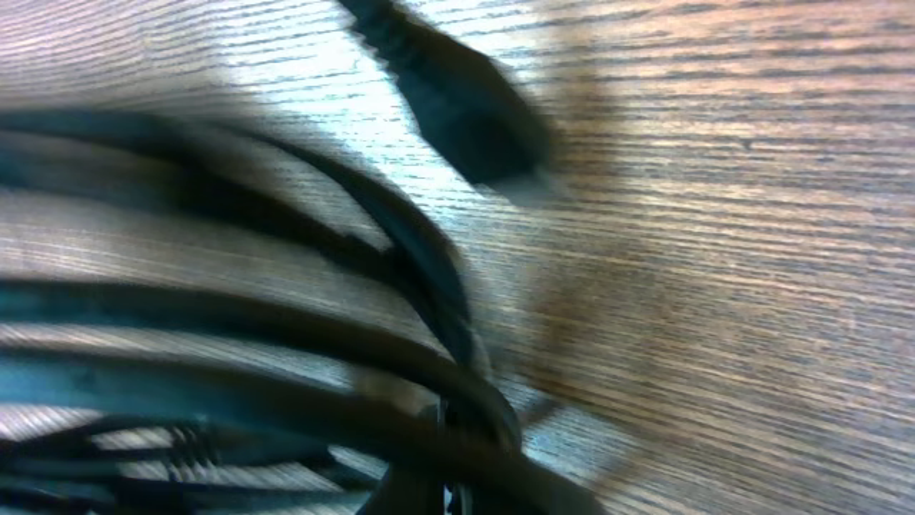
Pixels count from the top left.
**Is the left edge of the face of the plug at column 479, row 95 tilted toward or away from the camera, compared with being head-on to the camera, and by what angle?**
Away from the camera by 27 degrees

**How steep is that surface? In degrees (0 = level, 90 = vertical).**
0 degrees

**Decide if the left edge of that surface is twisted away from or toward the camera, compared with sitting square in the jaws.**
Away from the camera

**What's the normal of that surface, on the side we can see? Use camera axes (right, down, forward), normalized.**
(-0.49, 0.12, -0.86)

